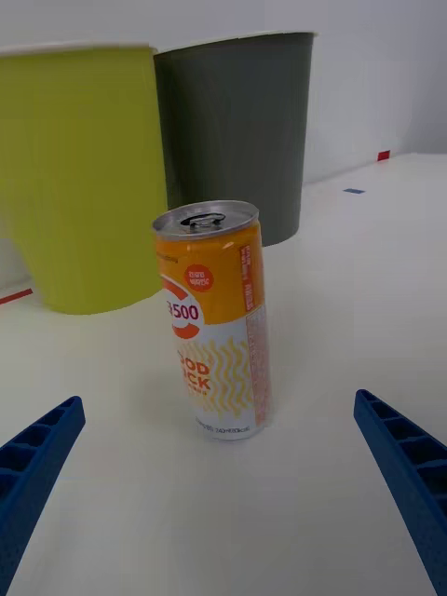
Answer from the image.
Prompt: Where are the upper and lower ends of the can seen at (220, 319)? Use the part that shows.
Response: (207, 202) and (233, 439)

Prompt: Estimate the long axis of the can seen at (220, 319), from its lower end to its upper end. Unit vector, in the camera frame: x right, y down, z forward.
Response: (-0.09, -0.87, -0.48)

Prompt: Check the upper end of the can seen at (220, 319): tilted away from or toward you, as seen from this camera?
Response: Toward.

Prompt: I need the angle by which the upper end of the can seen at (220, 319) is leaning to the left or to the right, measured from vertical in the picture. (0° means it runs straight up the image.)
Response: 6 deg left.

